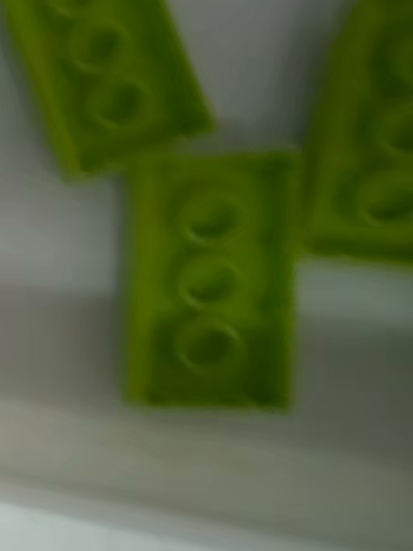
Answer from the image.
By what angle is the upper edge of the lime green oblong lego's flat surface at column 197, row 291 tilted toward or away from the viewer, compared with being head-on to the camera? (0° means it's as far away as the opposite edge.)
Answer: Away from the viewer by 4 deg
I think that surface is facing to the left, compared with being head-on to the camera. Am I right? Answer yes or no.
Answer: No
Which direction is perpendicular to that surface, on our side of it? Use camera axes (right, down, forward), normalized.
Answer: x=0.46, y=-0.08, z=-0.88
